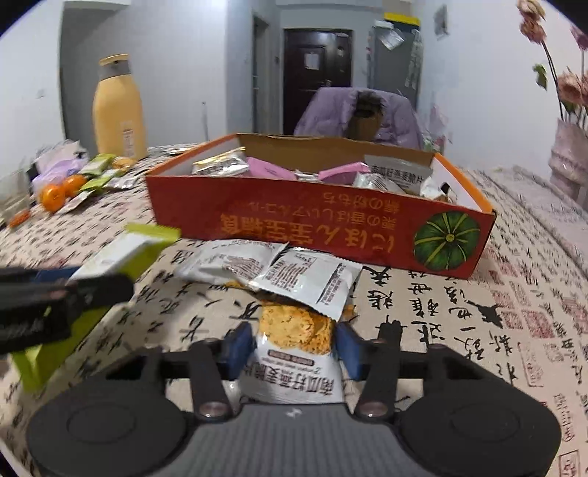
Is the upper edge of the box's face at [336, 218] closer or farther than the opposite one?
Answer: closer
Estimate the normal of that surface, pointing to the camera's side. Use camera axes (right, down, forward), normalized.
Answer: (-0.23, 0.55, -0.80)
